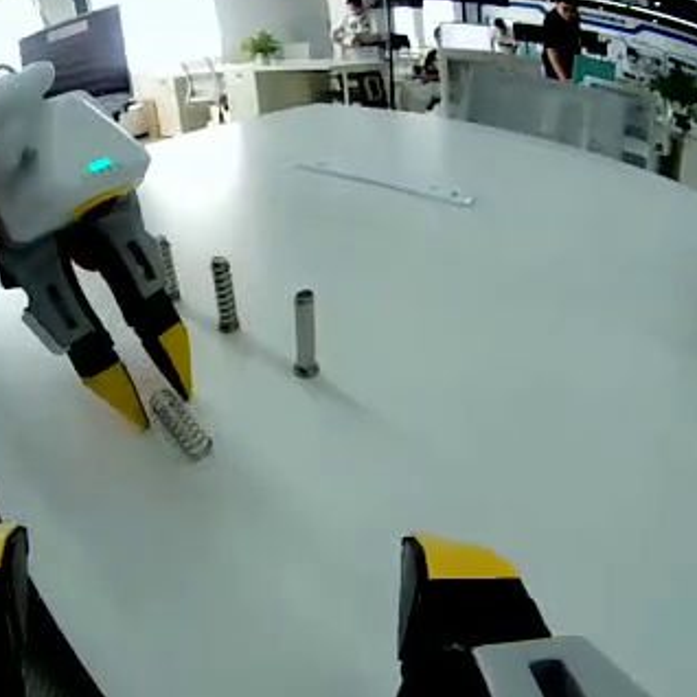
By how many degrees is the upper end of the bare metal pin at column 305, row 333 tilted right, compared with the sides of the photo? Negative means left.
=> -1
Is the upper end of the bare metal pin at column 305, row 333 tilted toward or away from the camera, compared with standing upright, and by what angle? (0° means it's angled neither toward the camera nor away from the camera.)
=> away by 1 degree
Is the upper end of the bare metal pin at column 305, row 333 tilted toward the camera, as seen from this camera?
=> yes
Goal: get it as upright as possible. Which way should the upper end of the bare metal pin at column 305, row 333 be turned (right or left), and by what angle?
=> 0 degrees
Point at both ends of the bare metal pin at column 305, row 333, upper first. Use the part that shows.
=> column 304, row 290 and column 306, row 376
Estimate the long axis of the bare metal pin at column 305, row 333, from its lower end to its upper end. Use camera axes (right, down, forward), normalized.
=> (0.04, -0.80, -0.59)
